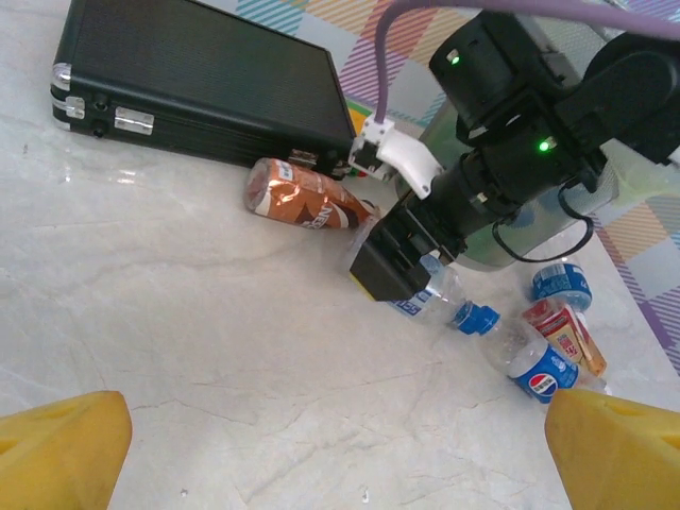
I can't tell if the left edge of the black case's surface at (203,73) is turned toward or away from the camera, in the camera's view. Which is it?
Toward
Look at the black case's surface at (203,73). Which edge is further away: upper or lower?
Upper
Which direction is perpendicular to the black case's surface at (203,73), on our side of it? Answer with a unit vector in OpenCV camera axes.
x=0.46, y=-0.53, z=-0.71
